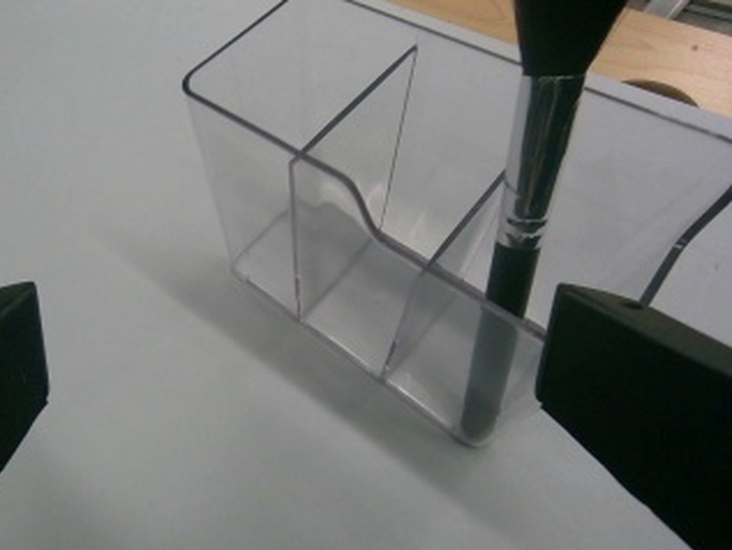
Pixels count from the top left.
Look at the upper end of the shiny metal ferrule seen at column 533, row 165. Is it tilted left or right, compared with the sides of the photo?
Right
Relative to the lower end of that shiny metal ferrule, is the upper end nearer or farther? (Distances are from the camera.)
Nearer
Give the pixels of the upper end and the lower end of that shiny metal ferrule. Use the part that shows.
column 551, row 75 and column 516, row 248
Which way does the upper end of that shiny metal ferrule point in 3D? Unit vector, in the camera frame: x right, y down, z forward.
(0.05, -0.88, -0.47)
